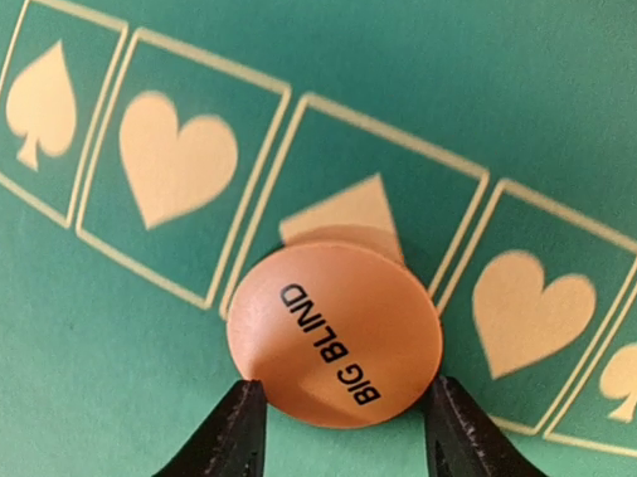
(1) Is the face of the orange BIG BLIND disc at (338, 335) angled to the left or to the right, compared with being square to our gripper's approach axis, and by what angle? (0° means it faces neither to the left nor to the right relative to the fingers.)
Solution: 6 degrees left
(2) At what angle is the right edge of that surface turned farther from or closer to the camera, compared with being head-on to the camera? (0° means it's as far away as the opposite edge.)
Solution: 7 degrees closer
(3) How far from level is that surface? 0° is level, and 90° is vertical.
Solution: 4 degrees
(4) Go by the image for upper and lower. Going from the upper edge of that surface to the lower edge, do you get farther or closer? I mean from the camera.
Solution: farther
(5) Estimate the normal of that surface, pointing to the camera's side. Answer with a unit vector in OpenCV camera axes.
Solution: (-0.16, 0.19, -0.97)
